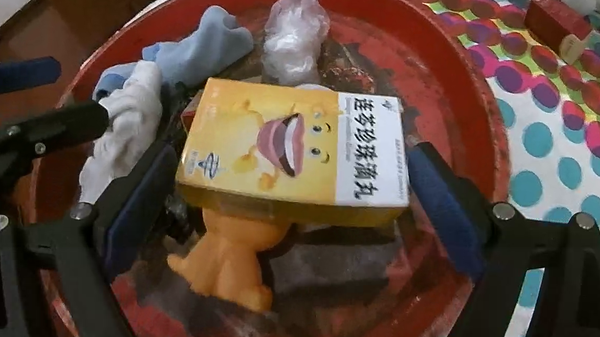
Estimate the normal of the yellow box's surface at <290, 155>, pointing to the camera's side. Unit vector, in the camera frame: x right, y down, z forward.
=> x=0.02, y=-0.37, z=-0.93
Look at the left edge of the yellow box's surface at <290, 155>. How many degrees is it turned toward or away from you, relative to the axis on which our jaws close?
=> 0 degrees
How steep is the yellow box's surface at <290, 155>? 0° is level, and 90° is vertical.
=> 12 degrees
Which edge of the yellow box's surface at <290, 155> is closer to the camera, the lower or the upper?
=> lower
